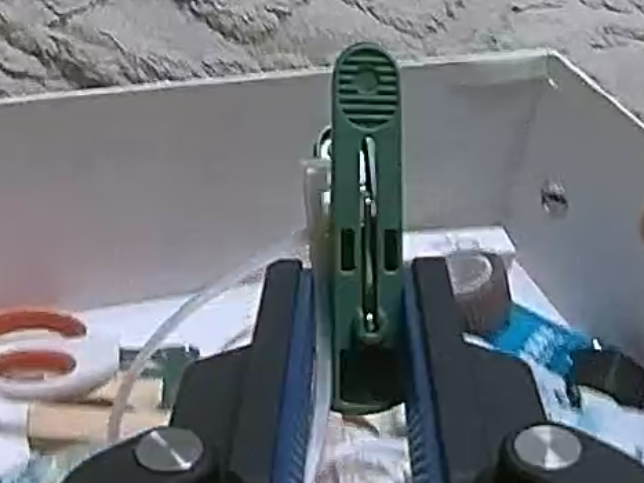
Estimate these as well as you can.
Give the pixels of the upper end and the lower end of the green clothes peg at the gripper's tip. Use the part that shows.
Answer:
(366, 44) and (362, 414)
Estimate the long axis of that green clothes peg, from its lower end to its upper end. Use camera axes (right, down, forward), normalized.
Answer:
x=0.03, y=-0.98, z=0.18
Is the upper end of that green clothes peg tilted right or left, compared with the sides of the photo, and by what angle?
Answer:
right by 1 degree
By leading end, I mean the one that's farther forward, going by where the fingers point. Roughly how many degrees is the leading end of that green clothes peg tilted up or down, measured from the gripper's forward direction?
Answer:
up by 53 degrees
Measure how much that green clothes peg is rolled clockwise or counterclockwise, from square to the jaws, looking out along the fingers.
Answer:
clockwise by 1 degree
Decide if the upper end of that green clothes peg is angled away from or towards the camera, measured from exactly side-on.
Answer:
away from the camera
